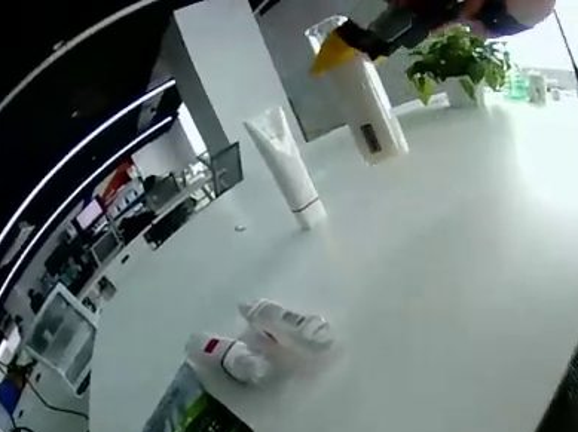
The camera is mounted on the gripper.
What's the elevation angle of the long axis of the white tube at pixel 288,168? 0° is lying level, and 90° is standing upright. 89 deg
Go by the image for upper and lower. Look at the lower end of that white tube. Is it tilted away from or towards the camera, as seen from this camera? Away
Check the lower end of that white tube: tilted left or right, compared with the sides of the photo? Right
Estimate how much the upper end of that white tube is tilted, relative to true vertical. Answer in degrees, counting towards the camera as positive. -1
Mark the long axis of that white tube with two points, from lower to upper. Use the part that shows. 315,225 and 262,112
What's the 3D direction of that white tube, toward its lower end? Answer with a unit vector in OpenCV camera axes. x=0.45, y=0.85, z=0.29
